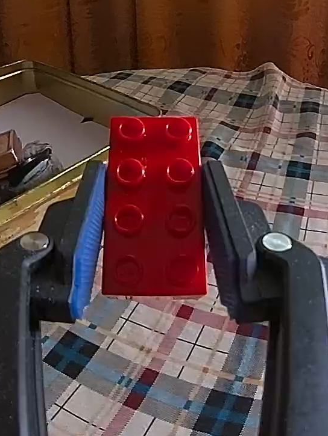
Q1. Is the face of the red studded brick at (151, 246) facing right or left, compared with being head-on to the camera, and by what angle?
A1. left by 4 degrees

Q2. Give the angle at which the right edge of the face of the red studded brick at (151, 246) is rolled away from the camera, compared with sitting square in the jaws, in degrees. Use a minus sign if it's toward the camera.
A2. -4

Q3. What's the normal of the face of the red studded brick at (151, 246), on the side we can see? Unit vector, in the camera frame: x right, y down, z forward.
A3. [-0.03, -0.07, -1.00]

